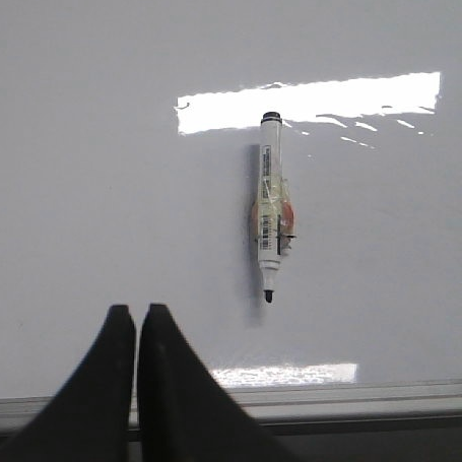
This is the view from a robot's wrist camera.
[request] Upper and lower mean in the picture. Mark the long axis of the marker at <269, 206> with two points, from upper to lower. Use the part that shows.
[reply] <270, 112> and <270, 302>
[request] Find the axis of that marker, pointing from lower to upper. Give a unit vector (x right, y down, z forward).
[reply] [0.03, -0.96, 0.28]
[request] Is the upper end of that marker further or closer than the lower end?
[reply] Further.
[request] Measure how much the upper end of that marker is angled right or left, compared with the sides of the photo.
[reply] 0°.
